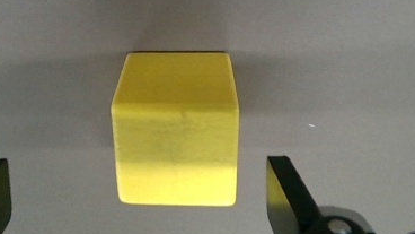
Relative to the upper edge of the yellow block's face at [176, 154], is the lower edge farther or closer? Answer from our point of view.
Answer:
Farther
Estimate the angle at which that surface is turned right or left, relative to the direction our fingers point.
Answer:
Left by 4 deg
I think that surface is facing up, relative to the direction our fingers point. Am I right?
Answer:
No
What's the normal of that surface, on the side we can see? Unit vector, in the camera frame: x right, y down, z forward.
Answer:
[0.02, 0.54, -0.84]
